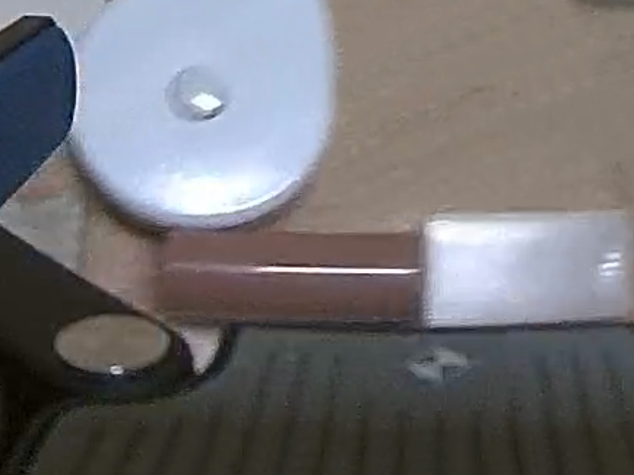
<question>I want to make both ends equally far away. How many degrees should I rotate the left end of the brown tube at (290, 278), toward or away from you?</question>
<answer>Turn it 10° toward me</answer>
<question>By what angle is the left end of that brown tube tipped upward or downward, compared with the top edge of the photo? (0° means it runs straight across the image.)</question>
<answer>0°</answer>
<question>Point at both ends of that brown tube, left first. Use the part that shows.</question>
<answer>(156, 274) and (423, 276)</answer>
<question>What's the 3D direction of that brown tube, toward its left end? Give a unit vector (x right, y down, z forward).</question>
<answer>[-0.99, 0.02, 0.14]</answer>
